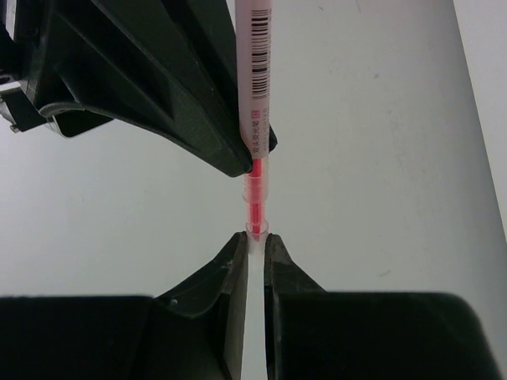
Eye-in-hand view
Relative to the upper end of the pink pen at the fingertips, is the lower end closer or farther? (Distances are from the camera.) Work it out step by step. Ends: lower (257,240); upper (253,0)
Axis, upper to lower (right, down, forward): x=0.02, y=0.75, z=0.66
Result: Farther
